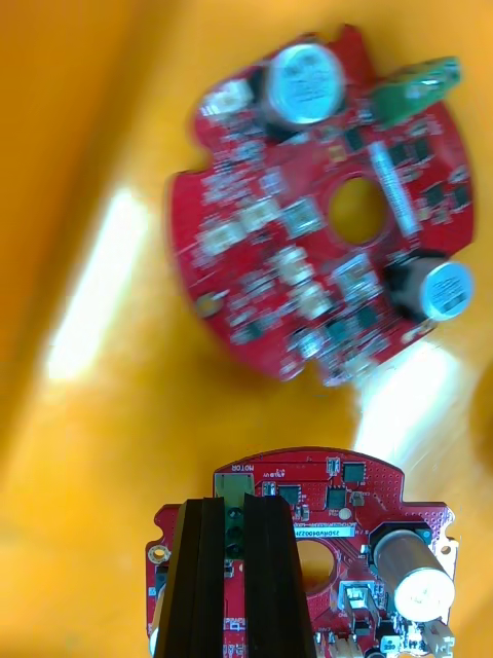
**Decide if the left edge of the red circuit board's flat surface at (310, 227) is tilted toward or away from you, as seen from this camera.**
toward me

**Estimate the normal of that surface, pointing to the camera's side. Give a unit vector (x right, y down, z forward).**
(0.24, 0.26, -0.94)

